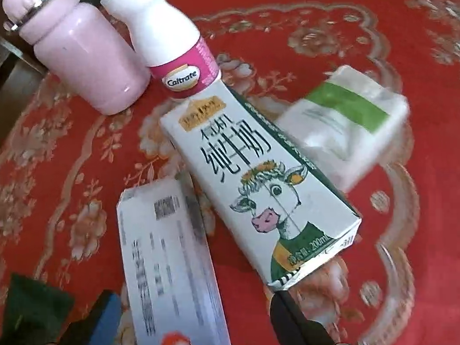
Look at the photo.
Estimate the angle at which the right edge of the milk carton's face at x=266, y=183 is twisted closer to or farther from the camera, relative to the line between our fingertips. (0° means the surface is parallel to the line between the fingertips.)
closer by 24°
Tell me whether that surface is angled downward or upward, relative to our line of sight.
up
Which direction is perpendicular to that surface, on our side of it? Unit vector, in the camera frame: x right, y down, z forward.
[-0.28, -0.48, -0.83]
